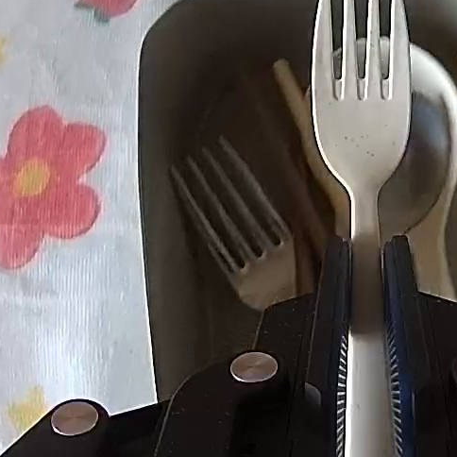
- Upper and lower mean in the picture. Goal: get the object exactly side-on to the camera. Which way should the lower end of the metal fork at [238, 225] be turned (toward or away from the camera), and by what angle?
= Turn it 4 degrees away from the camera
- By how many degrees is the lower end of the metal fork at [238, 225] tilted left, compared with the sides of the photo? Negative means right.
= -26
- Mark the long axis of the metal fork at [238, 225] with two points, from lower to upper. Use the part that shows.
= [277, 303] and [201, 147]
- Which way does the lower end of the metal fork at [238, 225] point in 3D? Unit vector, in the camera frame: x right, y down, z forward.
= [0.43, 0.90, -0.07]
